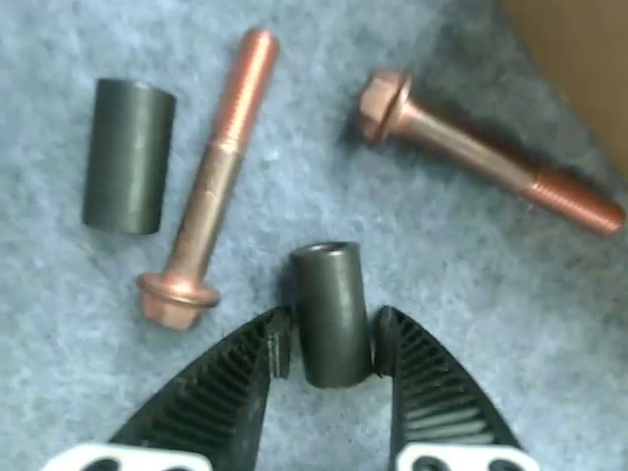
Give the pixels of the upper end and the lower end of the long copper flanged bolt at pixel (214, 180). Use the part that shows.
(265, 30) and (164, 326)

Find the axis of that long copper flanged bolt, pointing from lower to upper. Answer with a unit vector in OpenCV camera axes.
x=0.34, y=-0.94, z=-0.05

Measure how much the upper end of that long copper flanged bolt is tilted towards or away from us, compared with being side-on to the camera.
Towards us by 1°

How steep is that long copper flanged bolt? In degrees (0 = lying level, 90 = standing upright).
5°

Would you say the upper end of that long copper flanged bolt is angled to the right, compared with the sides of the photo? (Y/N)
Y

